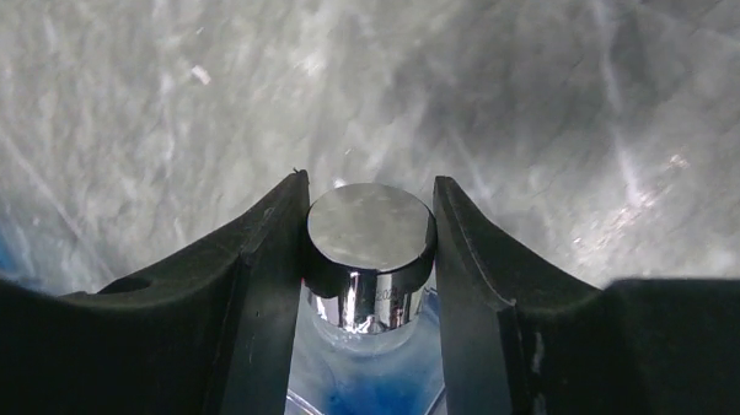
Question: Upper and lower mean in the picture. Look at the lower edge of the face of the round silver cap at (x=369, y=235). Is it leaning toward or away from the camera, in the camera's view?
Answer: toward the camera

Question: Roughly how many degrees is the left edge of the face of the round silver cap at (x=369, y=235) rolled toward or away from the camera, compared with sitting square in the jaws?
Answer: toward the camera by 3 degrees

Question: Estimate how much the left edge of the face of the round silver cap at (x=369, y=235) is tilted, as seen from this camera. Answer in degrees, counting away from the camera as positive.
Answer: -2

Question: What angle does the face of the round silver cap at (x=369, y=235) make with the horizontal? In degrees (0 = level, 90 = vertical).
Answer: 84 degrees

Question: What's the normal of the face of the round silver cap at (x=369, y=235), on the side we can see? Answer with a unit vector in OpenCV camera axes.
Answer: x=0.03, y=-0.73, z=-0.68

